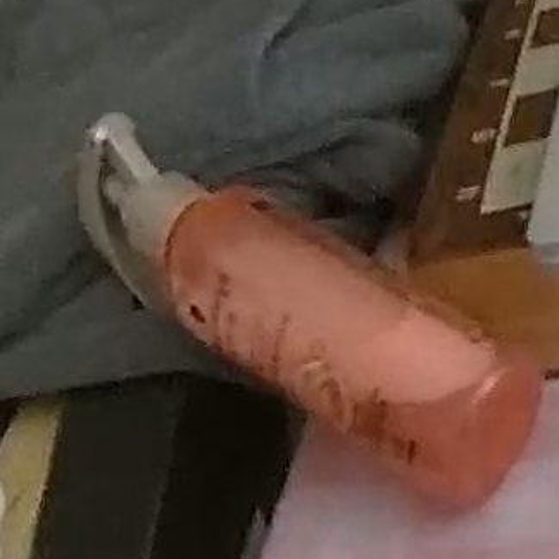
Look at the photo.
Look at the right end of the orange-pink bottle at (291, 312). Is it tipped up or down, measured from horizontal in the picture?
Down.
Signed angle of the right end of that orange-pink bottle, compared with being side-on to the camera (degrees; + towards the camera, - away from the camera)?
37
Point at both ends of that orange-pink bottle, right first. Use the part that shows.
(522, 449) and (71, 165)
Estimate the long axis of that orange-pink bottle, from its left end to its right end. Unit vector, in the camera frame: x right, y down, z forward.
[0.70, 0.40, -0.59]
